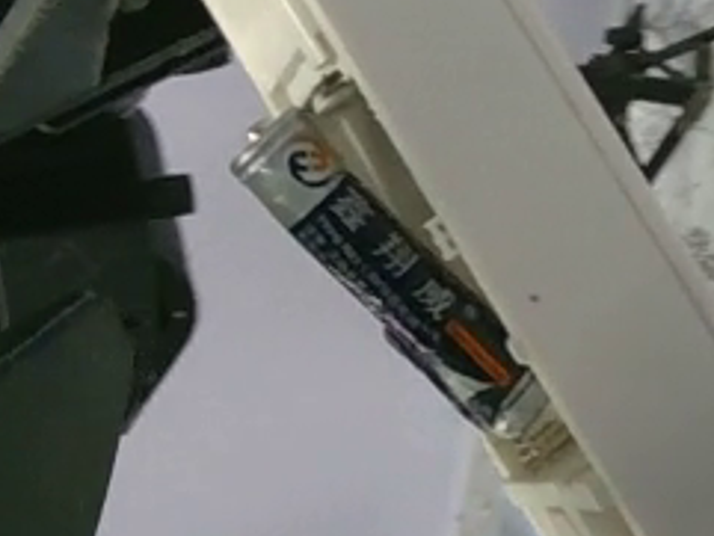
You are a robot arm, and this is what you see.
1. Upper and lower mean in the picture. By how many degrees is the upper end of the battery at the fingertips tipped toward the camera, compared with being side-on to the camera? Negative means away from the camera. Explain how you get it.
Ends: upper [256, 126]; lower [549, 443]
Axis, lower to upper (right, down, forward): x=-0.68, y=-0.73, z=-0.07
Result: 6
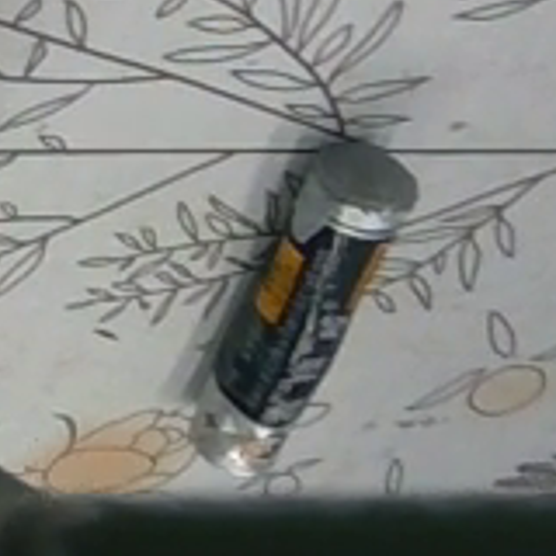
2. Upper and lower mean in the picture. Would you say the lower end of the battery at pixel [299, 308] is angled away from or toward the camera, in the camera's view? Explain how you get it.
Ends: lower [219, 466]; upper [380, 147]
Axis, upper to lower (right, down, forward): x=-0.32, y=0.68, z=0.66
Result: Away
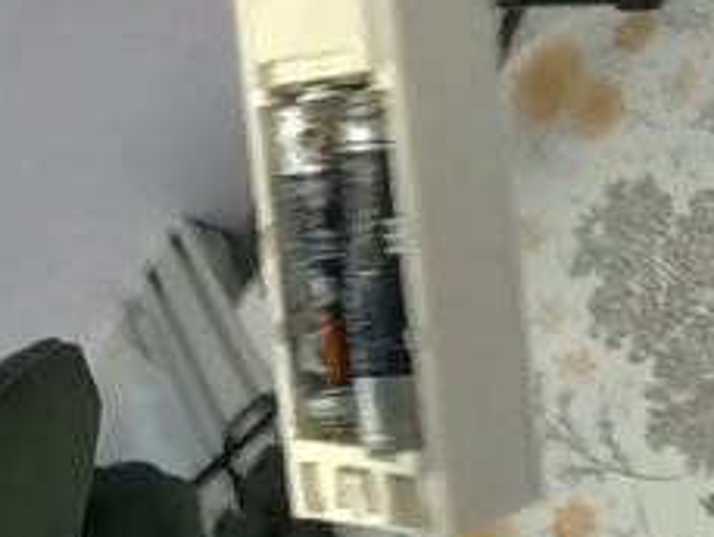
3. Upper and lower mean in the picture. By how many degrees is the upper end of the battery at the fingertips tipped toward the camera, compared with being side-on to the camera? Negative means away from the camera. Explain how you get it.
Ends: upper [356, 95]; lower [391, 451]
Axis, lower to upper (right, down, forward): x=-0.10, y=-0.99, z=-0.11
Result: 6
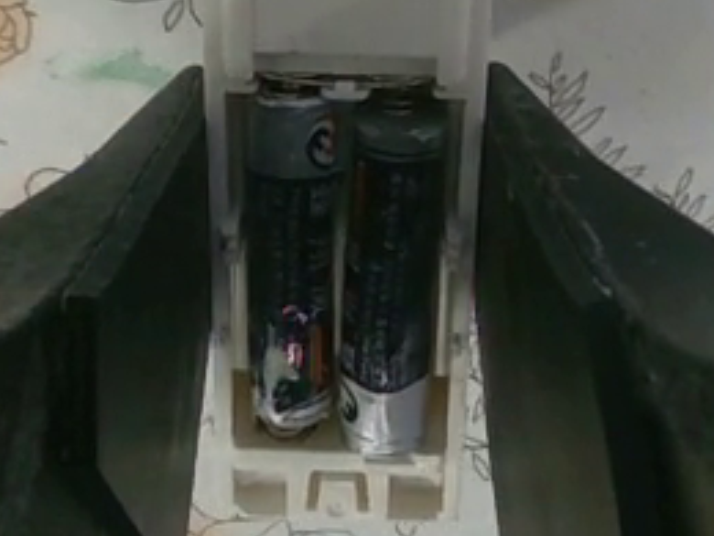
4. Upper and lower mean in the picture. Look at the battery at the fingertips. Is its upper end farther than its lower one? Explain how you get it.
Ends: upper [401, 93]; lower [383, 456]
Axis, lower to upper (right, down, forward): x=0.04, y=-0.85, z=-0.53
Result: No
